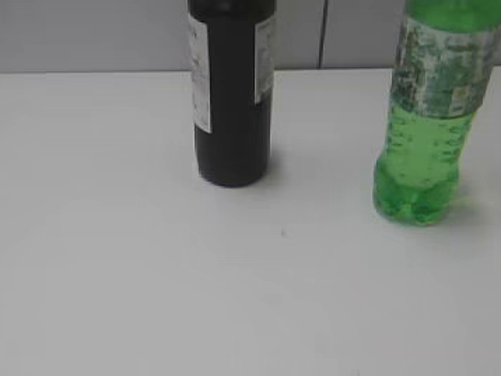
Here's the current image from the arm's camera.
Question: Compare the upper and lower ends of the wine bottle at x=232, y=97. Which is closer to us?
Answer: upper

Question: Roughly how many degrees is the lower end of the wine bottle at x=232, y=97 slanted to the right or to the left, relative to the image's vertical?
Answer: left by 1°

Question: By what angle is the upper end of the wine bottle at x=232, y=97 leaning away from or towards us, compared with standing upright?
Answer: away by 3°

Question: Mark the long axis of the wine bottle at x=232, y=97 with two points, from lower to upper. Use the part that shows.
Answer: x=230, y=186 and x=235, y=0

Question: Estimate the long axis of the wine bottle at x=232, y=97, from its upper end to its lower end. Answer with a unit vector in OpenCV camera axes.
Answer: x=-0.04, y=0.82, z=0.56

